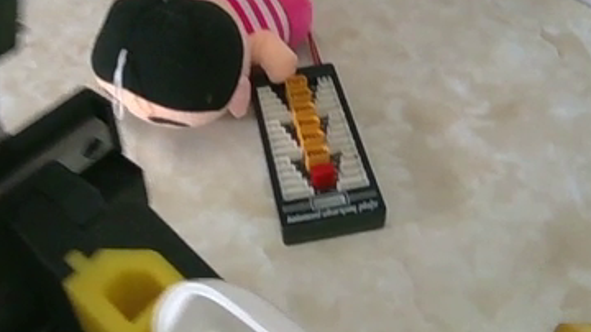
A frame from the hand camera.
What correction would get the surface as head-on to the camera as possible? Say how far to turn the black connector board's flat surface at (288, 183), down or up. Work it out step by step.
Normal (right, down, forward): x=-0.01, y=-0.63, z=-0.77
Result: turn it down by 38°
